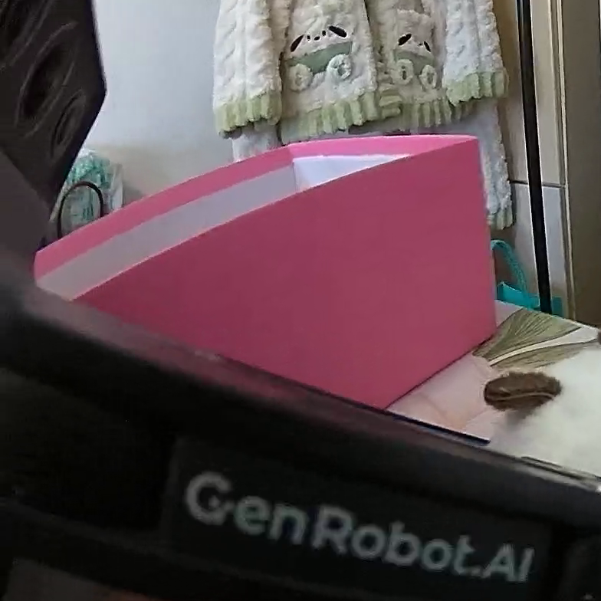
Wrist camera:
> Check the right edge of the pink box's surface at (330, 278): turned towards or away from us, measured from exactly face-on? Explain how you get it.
Normal (right, down, forward): x=0.50, y=0.17, z=-0.85
Result: away from us
